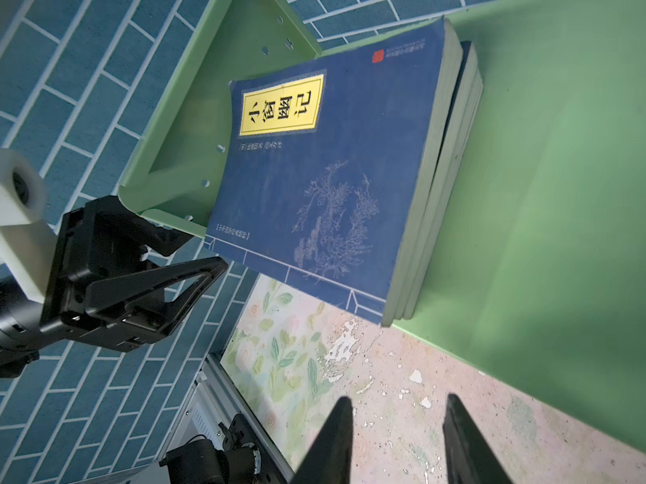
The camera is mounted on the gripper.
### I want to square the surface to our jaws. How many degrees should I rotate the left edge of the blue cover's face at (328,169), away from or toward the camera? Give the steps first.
Normal (right, down, forward): [-0.73, -0.19, -0.66]
Line between the fingertips: [0.97, -0.01, -0.24]
Result: Turn it toward the camera by 33°.

